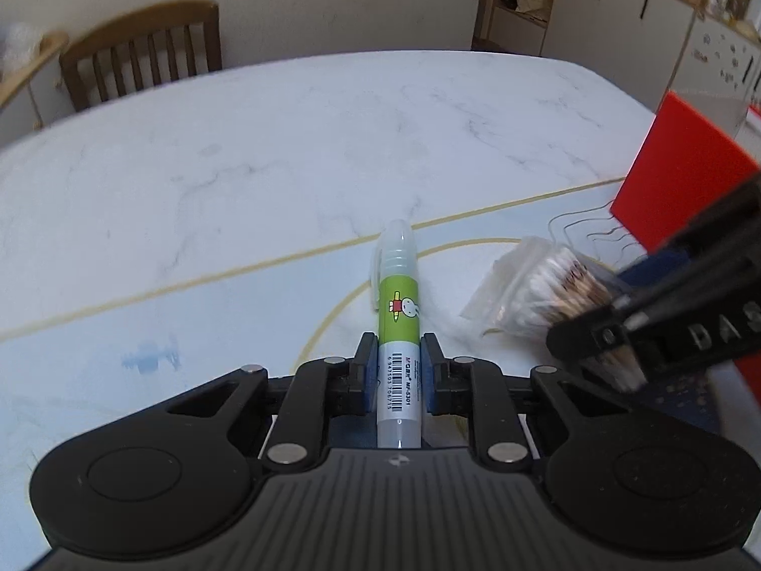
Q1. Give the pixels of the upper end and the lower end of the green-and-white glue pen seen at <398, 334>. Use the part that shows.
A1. <394, 219> and <402, 448>

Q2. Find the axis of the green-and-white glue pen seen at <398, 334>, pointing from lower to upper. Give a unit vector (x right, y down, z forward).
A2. [0.01, -0.67, 0.74]

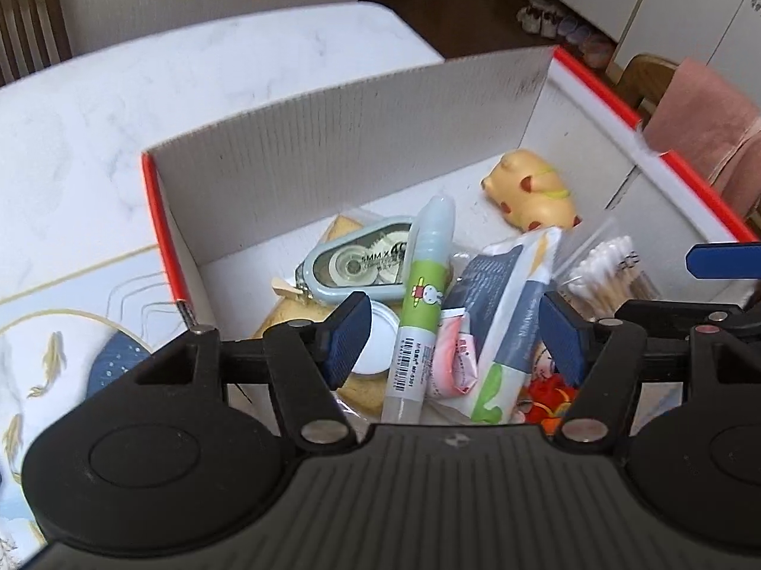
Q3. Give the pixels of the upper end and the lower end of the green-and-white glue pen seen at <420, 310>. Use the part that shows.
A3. <439, 194> and <402, 425>

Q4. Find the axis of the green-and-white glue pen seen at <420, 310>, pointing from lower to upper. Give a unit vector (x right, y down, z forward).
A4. [0.20, -0.91, 0.37]

